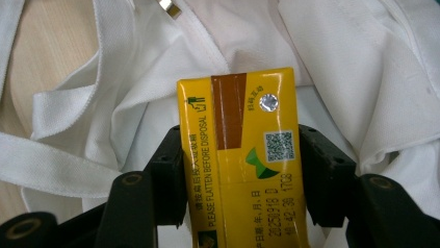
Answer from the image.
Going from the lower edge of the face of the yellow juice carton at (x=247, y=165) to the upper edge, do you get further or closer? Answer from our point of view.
Closer

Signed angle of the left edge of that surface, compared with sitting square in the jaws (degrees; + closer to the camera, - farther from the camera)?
0

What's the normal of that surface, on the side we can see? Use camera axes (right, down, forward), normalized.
(0.00, 0.08, -1.00)

